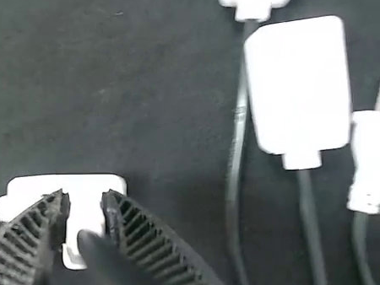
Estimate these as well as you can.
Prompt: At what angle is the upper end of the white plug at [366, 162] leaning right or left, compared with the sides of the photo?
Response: 0 degrees

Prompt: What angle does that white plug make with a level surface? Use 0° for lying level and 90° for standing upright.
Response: 7 degrees

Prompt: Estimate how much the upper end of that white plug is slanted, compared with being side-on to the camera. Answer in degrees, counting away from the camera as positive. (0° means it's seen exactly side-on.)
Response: -5

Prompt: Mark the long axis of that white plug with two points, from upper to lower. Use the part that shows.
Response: [365, 111] and [366, 213]

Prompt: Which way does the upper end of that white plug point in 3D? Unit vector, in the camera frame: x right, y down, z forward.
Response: (-0.03, -1.00, -0.03)

